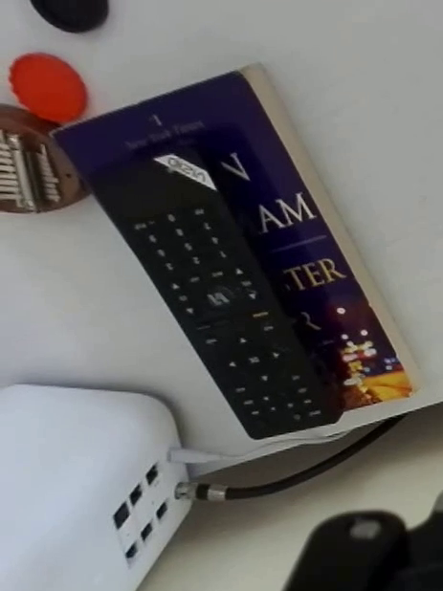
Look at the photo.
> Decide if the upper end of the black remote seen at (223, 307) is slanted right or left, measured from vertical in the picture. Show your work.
Ends: upper (140, 159); lower (297, 440)
Result: Left.
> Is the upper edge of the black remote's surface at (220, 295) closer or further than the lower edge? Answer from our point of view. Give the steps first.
Normal (right, down, forward): (-0.39, 0.45, -0.80)
Result: Closer.
